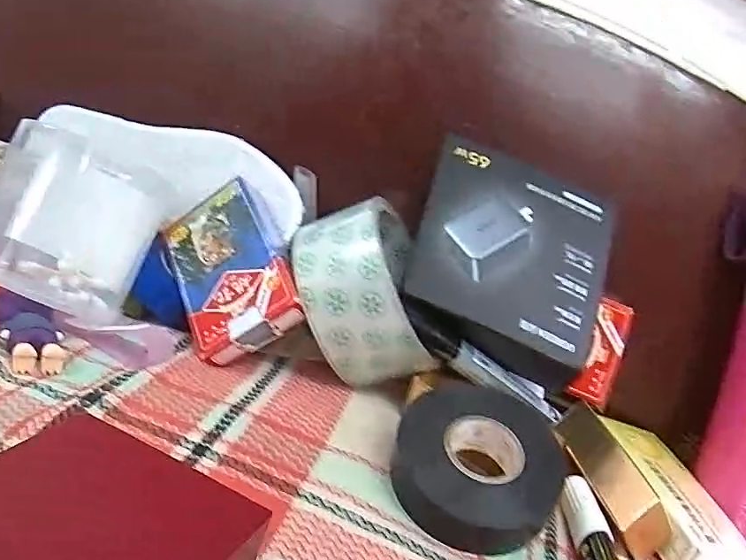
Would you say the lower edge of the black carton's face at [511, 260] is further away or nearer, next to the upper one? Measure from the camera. nearer
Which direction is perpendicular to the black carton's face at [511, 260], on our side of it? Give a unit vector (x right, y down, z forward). x=0.03, y=-0.37, z=-0.93
